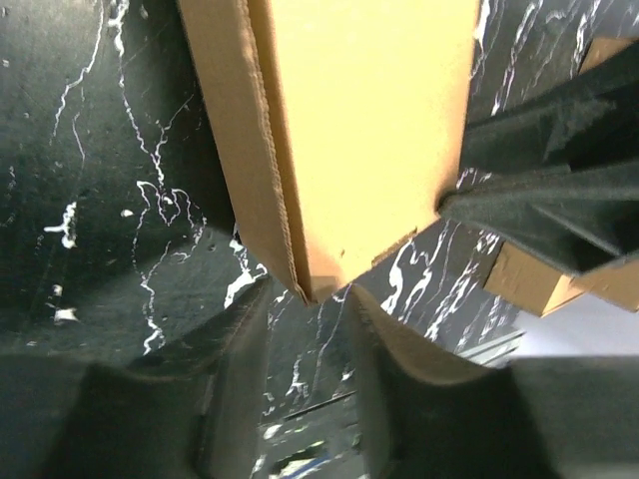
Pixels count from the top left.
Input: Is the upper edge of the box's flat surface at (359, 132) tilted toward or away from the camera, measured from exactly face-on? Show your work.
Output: Normal (right, down, forward): x=0.66, y=0.39, z=-0.64
Result: toward the camera
